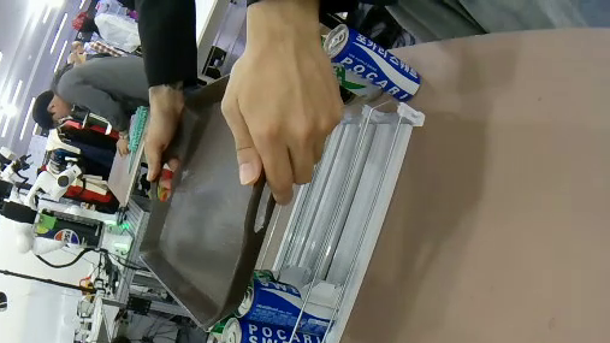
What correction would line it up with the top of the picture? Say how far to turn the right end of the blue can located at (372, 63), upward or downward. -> turn it 32° up
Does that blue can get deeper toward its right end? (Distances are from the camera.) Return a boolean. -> true
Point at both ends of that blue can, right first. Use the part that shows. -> (416, 92) and (327, 36)
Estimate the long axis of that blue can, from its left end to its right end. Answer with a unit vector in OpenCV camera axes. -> x=0.81, y=0.34, z=0.48
